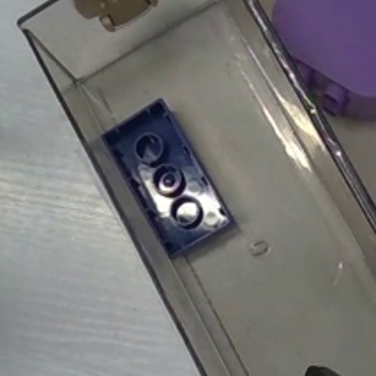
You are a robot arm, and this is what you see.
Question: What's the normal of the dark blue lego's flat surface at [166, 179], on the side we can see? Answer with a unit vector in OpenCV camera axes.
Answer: x=-0.11, y=-0.20, z=-0.97

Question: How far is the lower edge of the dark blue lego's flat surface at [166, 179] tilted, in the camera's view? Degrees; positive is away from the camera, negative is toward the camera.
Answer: -12

